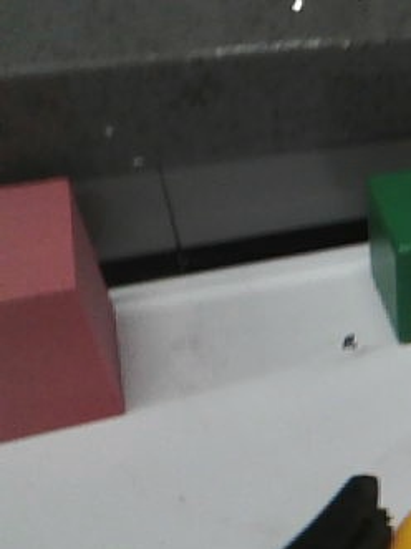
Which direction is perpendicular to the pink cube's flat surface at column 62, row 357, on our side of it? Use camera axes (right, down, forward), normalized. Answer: [0.14, 0.62, -0.77]
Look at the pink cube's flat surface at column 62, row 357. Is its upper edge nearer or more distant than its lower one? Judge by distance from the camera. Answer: nearer
